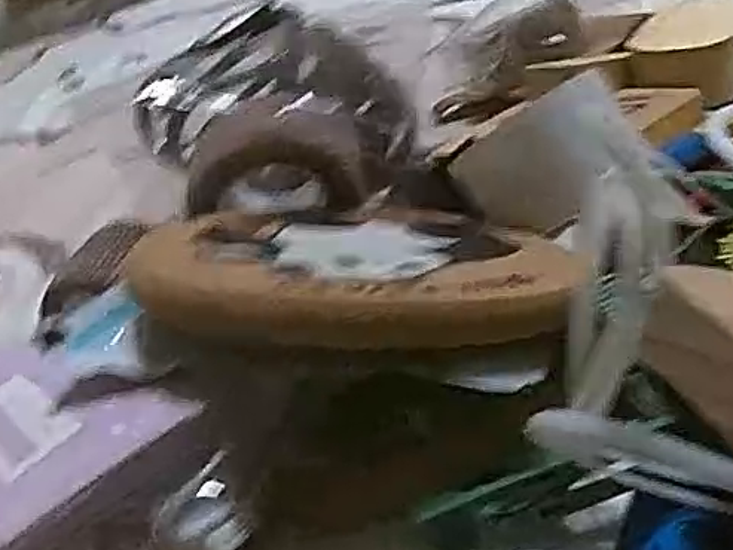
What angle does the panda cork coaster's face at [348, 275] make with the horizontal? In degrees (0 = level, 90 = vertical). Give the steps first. Normal (right, down, forward): x=0.08, y=-0.97, z=-0.23
Up: x=-0.22, y=-0.86, z=-0.46
Result: 23°.
